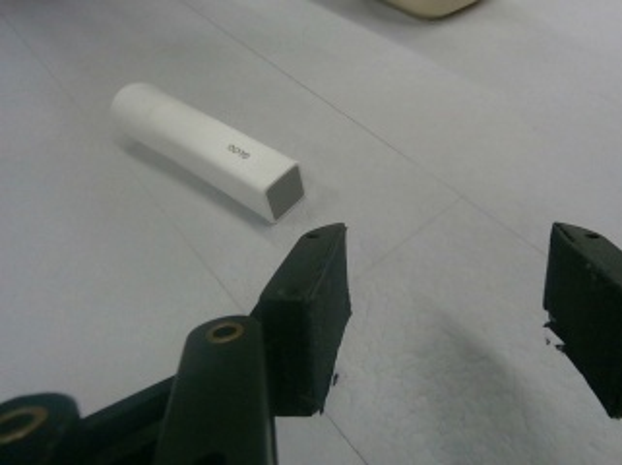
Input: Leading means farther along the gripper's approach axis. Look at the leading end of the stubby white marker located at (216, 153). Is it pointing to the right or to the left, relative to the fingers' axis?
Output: left
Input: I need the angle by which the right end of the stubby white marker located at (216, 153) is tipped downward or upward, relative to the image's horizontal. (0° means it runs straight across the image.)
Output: 30 degrees down
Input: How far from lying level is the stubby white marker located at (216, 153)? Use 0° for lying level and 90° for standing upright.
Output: 3 degrees
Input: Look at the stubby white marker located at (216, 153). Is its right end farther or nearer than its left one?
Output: nearer
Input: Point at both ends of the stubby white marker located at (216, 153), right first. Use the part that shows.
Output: (299, 201) and (115, 96)
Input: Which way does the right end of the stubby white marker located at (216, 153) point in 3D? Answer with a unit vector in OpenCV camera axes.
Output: [0.76, 0.46, -0.46]
